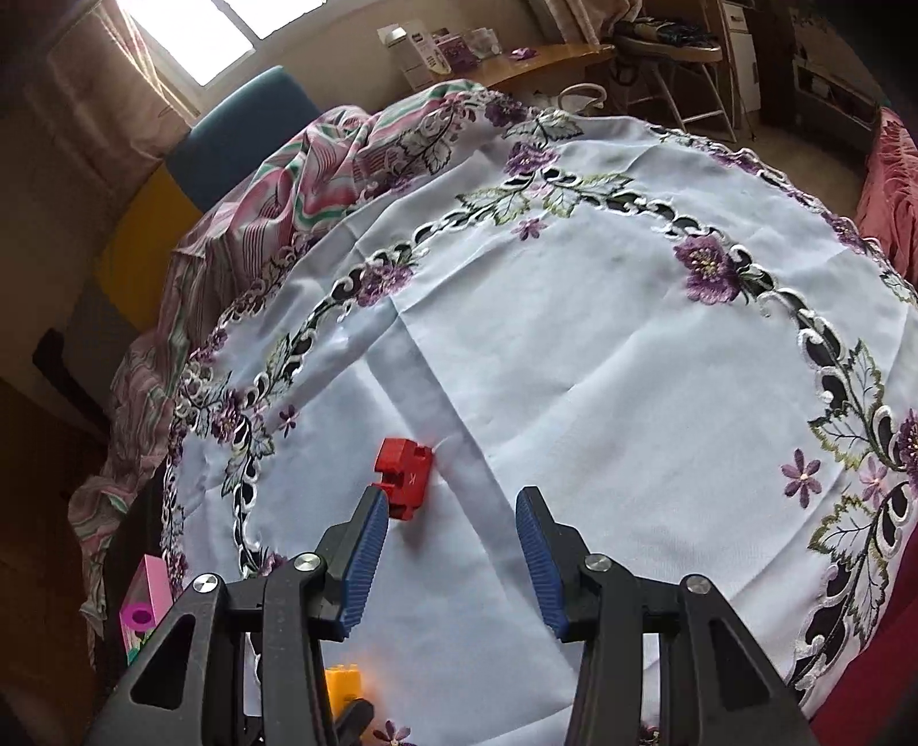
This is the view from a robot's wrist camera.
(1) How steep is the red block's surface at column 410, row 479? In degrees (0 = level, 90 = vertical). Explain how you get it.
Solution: Normal (right, down, forward): x=0.85, y=-0.08, z=-0.51
Up: x=-0.40, y=-0.49, z=-0.78
Result: 84 deg
